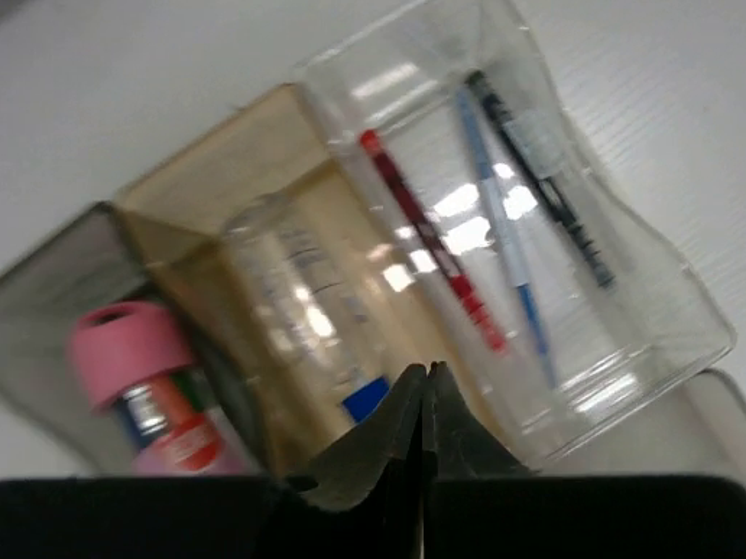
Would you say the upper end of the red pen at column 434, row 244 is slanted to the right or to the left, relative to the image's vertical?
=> left
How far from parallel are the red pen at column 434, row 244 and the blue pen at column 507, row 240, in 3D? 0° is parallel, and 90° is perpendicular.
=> 15°
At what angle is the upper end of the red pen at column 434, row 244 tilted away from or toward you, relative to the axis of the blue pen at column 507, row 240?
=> 1° away
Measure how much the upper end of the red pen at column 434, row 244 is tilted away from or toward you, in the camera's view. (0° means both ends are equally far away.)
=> 13° away
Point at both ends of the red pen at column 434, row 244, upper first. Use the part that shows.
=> column 363, row 132 and column 502, row 351
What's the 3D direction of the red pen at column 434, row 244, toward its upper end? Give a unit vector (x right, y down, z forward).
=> (-0.51, -0.83, 0.21)
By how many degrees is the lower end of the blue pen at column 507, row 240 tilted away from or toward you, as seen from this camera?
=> 9° toward
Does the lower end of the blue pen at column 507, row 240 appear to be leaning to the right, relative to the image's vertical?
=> yes
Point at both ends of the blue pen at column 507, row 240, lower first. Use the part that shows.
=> column 555, row 387 and column 456, row 88
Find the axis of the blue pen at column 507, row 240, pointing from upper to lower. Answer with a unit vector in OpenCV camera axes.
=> (0.28, 0.95, -0.16)
